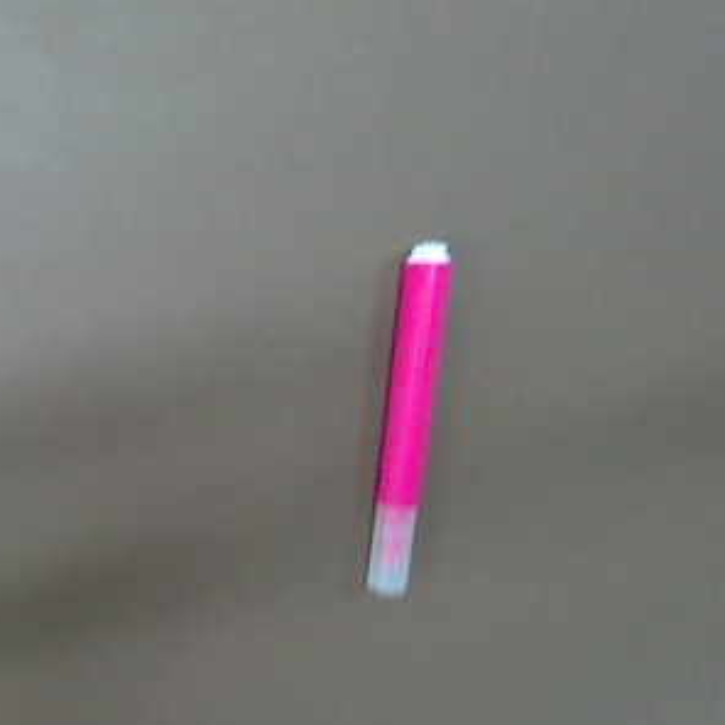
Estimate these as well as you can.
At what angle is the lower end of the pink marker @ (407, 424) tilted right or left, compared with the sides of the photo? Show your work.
Ends: lower (385, 595); upper (431, 243)
Result: Left by 7 degrees

